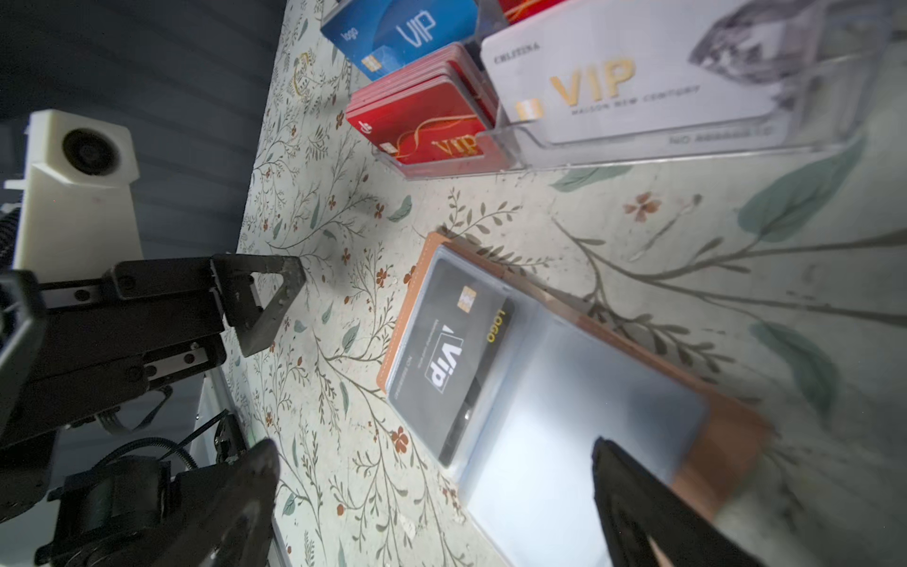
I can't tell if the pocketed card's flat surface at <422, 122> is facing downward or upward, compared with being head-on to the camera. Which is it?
Down.
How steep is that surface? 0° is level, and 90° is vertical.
72 degrees.
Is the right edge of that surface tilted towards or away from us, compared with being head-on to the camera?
Towards.
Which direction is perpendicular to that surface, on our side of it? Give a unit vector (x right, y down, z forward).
x=-0.37, y=0.91, z=-0.20
